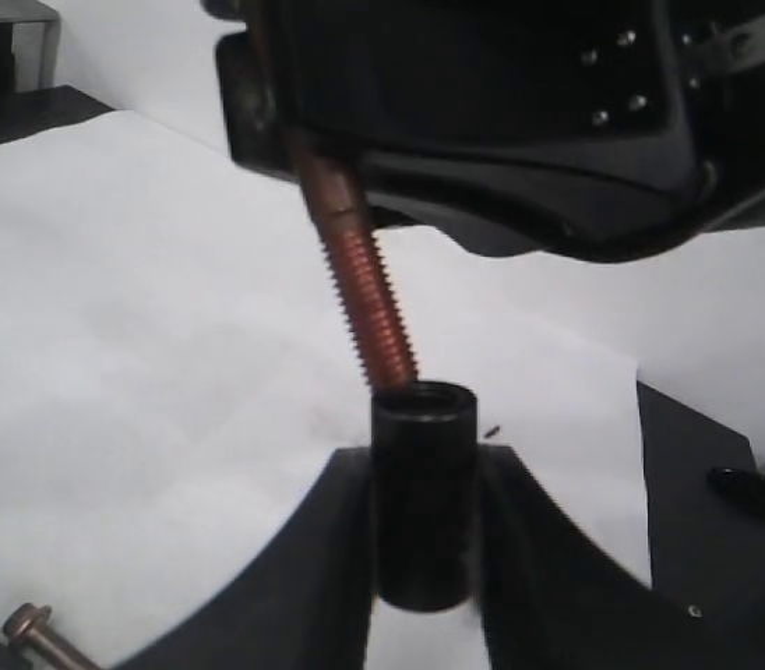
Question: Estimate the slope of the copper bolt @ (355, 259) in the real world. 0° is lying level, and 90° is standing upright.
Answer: 39°.

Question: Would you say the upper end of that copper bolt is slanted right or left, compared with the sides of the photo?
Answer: Left.

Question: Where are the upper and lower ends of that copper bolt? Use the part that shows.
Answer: (309, 123) and (399, 388)

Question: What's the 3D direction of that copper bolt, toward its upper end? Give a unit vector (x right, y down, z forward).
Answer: x=-0.32, y=-0.95, z=-0.04

